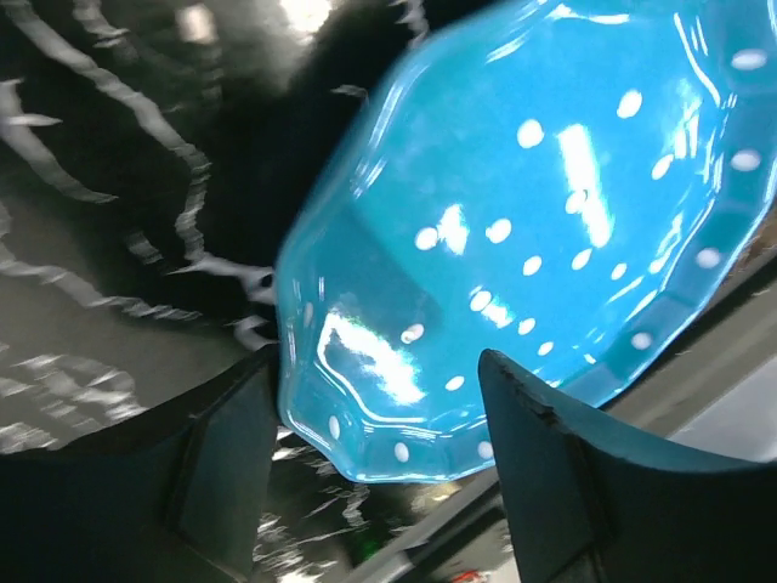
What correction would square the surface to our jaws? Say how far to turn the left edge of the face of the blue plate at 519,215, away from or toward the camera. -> turn it away from the camera by 23°
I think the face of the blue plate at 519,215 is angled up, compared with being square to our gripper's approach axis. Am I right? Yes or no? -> yes
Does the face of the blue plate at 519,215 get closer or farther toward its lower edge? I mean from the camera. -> farther
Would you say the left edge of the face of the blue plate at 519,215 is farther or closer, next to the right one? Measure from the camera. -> closer
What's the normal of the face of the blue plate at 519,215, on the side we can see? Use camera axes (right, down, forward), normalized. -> [0.38, 0.55, -0.75]
